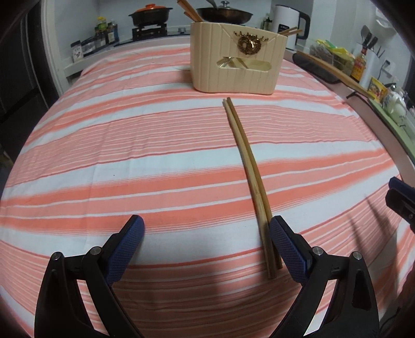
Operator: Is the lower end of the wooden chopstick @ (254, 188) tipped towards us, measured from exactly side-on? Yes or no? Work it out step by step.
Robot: Ends: lower (273, 278); upper (224, 99)
Axis, upper to lower (right, down, forward): (0.09, 0.79, -0.60)
Result: Yes.
